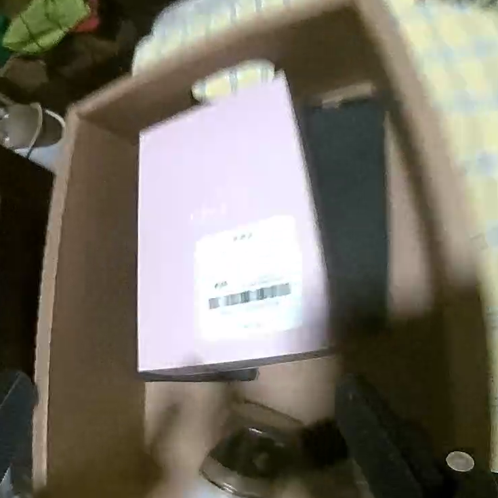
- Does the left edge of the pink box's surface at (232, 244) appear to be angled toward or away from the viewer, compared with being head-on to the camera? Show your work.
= Normal (right, down, forward): x=-0.41, y=-0.30, z=-0.86
Result: away from the viewer
